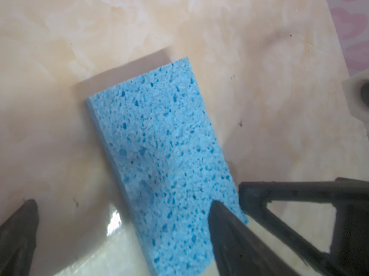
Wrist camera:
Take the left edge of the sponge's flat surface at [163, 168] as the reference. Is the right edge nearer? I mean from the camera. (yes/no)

no

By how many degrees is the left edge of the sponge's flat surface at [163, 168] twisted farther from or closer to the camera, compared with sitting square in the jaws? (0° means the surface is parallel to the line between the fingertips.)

closer by 25°

